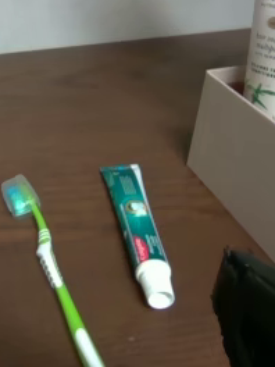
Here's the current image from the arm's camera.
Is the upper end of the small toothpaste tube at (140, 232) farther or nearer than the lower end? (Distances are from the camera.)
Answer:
Farther
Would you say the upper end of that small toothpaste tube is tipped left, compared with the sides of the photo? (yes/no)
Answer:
Yes
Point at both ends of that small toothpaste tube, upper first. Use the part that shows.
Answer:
(119, 163) and (162, 308)
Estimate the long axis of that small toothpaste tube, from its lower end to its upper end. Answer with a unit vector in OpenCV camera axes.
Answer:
[-0.19, -0.64, 0.75]
